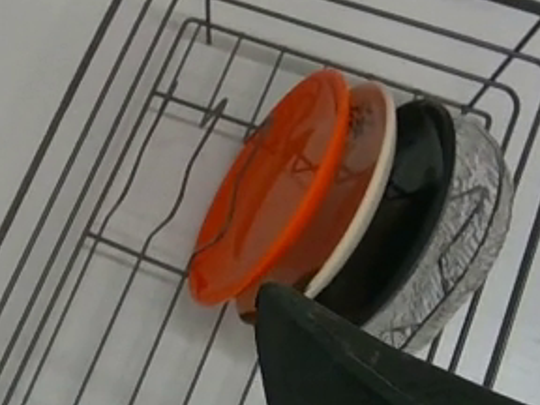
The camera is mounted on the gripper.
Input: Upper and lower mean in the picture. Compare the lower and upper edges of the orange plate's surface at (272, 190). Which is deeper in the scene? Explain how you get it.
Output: Normal (right, down, forward): x=-0.82, y=-0.47, z=-0.32
Result: upper
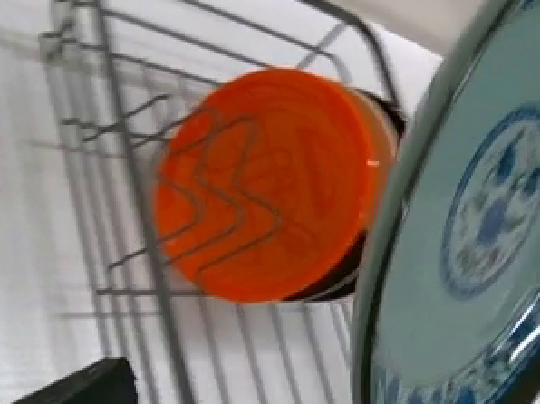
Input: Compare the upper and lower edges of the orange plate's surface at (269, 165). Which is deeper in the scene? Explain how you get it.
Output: Normal (right, down, forward): x=-0.43, y=-0.25, z=-0.87
Result: upper
